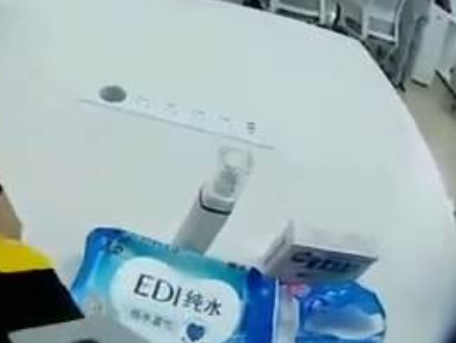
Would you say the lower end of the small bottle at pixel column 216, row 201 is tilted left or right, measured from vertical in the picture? Left.
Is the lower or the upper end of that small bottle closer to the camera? Upper.
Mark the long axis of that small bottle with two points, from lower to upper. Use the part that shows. column 185, row 251 and column 242, row 149
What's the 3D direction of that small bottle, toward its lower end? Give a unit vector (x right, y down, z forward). x=-0.41, y=0.78, z=0.47
